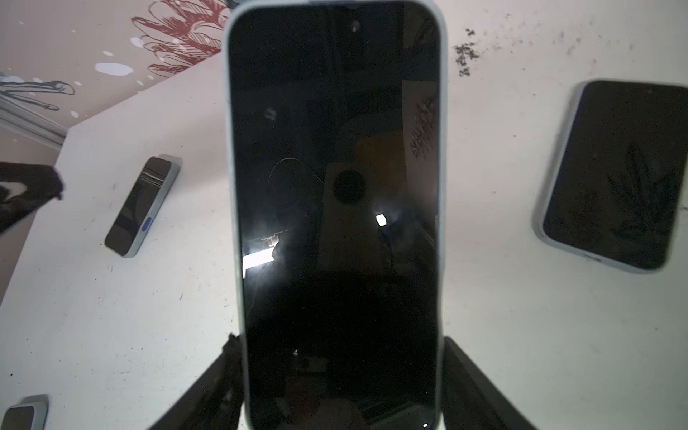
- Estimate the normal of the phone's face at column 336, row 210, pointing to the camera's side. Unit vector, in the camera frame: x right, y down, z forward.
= x=0.01, y=0.10, z=-1.00
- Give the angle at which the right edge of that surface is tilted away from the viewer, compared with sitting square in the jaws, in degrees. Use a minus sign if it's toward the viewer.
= 0
